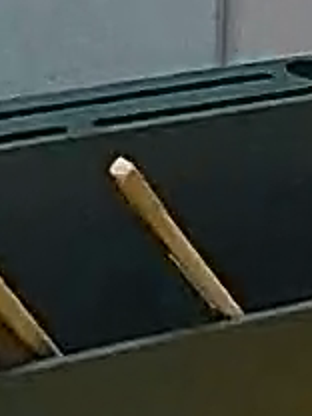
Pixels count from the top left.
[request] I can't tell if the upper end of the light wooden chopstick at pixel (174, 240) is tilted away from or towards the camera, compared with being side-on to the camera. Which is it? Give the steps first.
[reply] Ends: upper (112, 159); lower (235, 322)
Axis, lower to upper (right, down, forward): (-0.41, -0.55, -0.73)
Result: Towards.
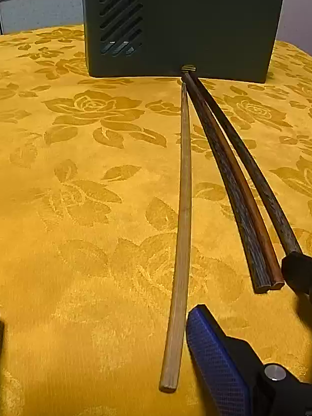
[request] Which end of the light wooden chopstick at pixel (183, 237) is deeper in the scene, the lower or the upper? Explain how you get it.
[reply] Ends: upper (183, 81); lower (167, 392)
Axis, lower to upper (right, down, forward): (0.09, -0.70, 0.71)
Result: Upper.
